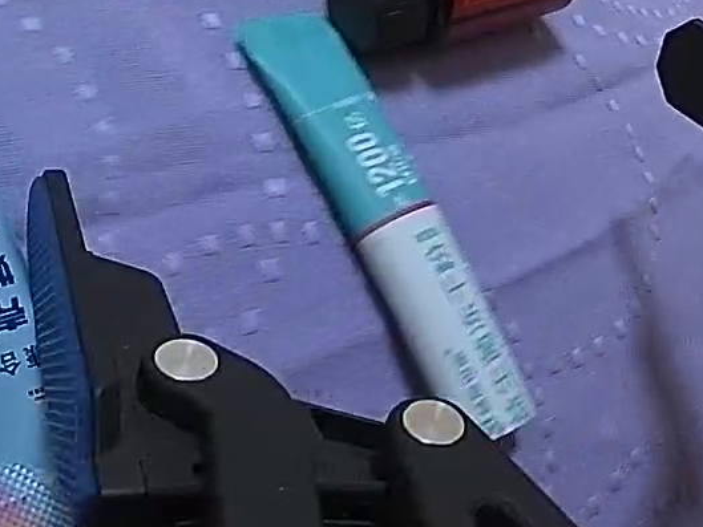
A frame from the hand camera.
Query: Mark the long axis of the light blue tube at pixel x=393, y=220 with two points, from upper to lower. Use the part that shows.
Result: x=266, y=8 and x=502, y=437
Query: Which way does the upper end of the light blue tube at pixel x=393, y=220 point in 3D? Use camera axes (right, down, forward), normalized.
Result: x=-0.48, y=-0.86, z=0.18
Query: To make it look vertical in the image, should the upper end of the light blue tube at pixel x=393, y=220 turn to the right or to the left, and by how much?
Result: Turn it to the right by 29°
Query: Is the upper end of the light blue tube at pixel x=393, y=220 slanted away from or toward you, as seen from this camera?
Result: Away from me
